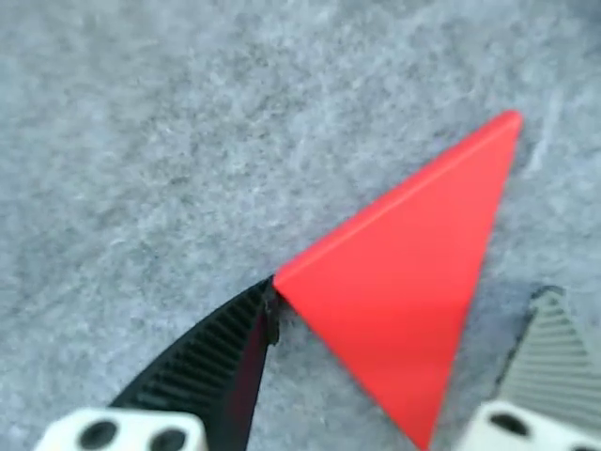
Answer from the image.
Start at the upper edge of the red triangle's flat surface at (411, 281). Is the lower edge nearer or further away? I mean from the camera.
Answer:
Further away
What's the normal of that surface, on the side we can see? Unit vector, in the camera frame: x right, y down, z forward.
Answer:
[-0.08, 0.36, -0.93]
